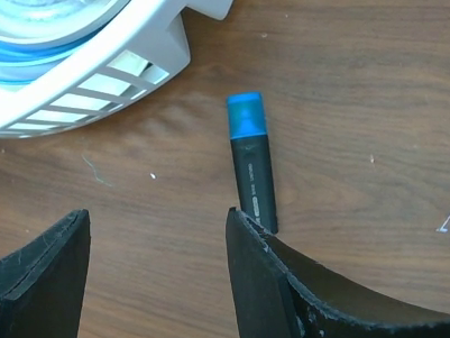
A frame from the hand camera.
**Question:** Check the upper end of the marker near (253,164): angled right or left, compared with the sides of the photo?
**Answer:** Left.

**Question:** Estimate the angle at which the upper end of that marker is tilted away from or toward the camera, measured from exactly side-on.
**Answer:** 1 degree away from the camera.

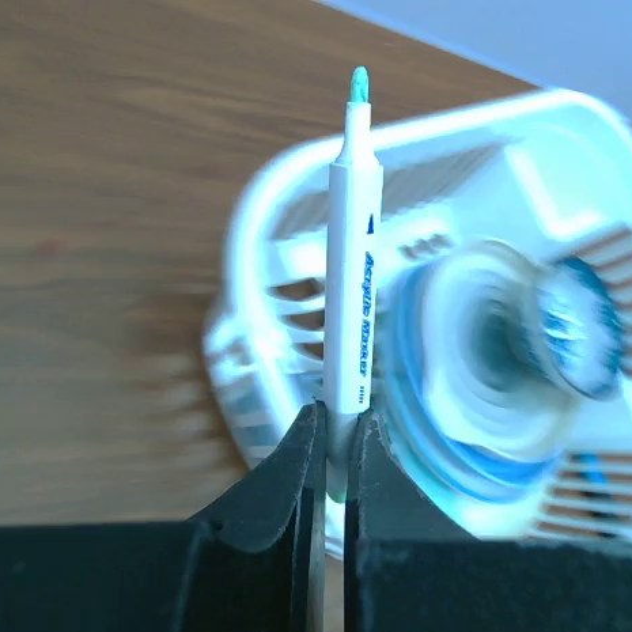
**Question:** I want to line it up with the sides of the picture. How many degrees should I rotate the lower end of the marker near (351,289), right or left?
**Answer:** Turn it 3 degrees right.

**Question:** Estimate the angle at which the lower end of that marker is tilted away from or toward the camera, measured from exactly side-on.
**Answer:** 14 degrees away from the camera.

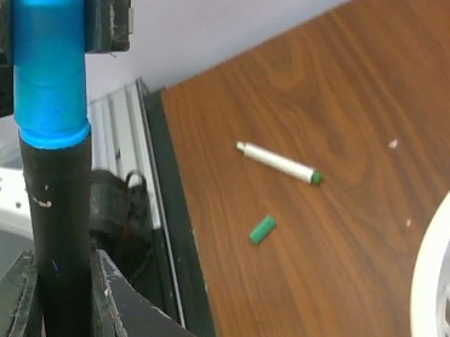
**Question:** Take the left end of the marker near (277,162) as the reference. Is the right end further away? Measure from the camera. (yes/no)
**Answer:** No.

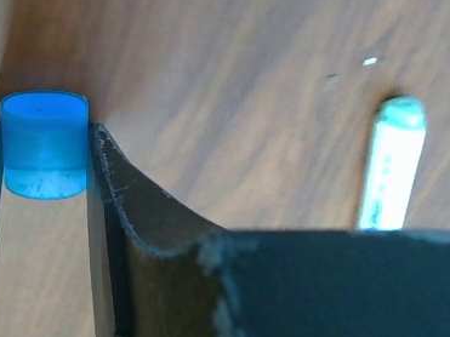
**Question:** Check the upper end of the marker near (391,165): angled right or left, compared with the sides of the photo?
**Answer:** Right.

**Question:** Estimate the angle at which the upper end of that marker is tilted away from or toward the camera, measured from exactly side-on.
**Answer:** 42 degrees toward the camera.

